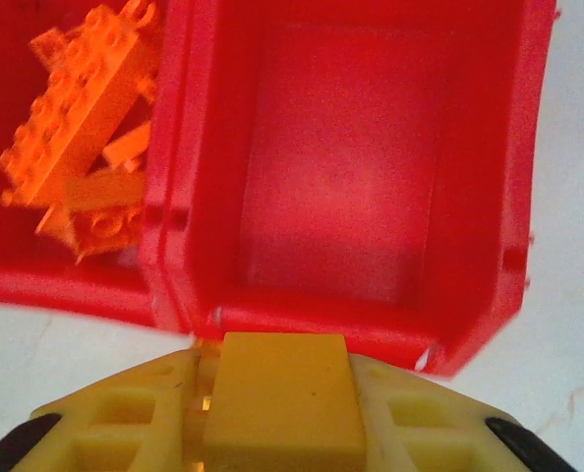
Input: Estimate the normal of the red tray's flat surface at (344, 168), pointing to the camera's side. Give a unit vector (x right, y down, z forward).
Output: [-0.07, 0.00, -1.00]
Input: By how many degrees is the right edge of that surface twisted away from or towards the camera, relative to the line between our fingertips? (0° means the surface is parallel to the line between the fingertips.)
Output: towards by 7°
